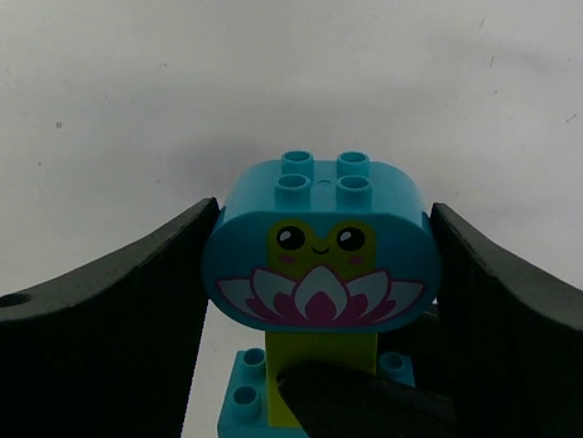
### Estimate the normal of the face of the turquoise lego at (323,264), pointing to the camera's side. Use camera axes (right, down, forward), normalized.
x=-0.08, y=0.50, z=-0.86

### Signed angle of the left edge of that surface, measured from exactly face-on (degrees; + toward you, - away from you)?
-1

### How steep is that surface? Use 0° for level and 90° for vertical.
34 degrees

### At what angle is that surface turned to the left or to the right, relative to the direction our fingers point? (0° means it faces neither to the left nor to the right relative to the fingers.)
2 degrees right

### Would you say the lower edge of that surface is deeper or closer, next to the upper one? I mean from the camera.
deeper

